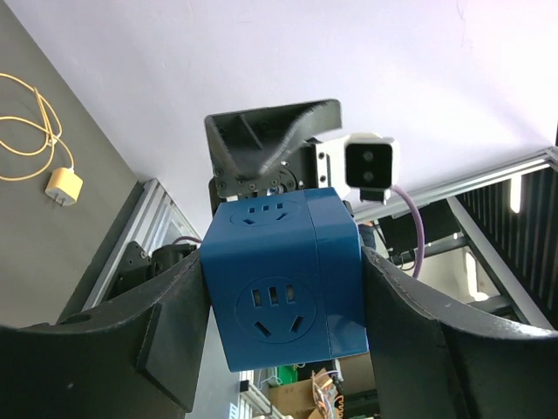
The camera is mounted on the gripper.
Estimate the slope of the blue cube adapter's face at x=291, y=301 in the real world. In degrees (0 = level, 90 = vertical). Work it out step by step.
Normal (right, down, forward): x=-0.03, y=0.30, z=-0.95
Up: x=0.93, y=-0.31, z=-0.20
Result: 86 degrees.

